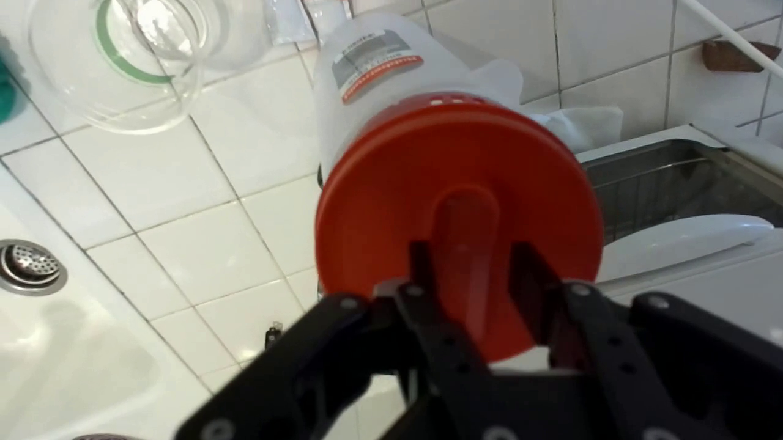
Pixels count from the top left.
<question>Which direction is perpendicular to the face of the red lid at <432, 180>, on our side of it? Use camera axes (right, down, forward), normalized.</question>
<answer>(-0.01, 0.42, -0.91)</answer>
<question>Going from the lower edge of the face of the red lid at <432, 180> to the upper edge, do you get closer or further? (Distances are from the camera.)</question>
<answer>closer</answer>
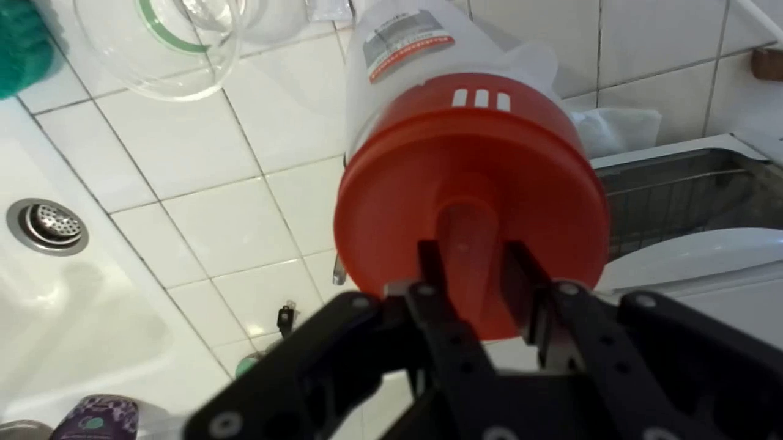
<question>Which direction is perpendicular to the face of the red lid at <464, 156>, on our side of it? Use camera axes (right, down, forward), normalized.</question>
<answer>(-0.10, 0.54, -0.84)</answer>
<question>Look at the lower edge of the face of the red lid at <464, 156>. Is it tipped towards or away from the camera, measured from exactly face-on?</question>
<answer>away</answer>
